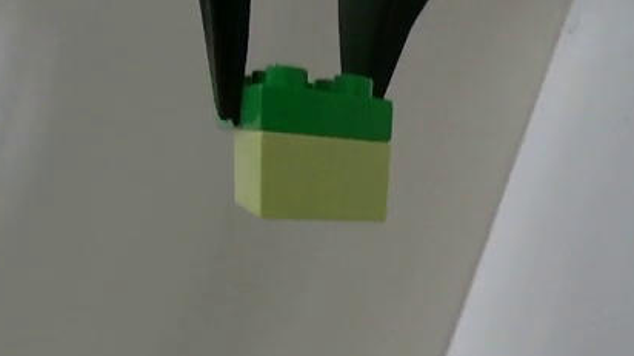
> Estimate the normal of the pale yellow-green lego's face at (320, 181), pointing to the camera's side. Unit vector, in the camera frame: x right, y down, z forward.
x=0.27, y=0.04, z=-0.96
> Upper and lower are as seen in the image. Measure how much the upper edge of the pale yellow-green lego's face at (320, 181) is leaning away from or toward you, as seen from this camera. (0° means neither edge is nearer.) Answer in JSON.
{"direction": "toward", "degrees": 2}
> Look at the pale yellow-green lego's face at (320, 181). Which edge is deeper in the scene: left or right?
Right.
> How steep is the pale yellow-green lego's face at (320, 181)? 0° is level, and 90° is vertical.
86 degrees.
